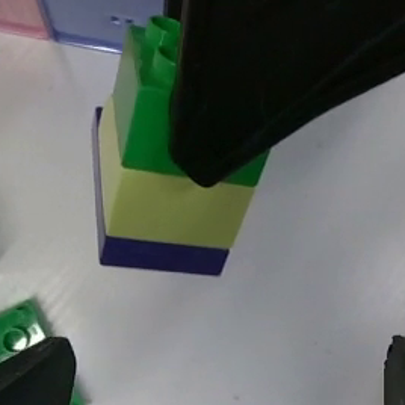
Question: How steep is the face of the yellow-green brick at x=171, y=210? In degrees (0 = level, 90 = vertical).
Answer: 44 deg

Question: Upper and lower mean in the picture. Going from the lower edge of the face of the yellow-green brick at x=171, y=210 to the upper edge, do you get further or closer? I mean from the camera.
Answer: Closer

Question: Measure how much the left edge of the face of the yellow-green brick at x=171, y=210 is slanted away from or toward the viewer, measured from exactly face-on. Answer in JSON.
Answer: {"direction": "toward", "degrees": 6}

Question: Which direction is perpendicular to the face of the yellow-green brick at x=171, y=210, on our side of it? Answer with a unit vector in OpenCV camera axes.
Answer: [0.13, 0.58, -0.81]

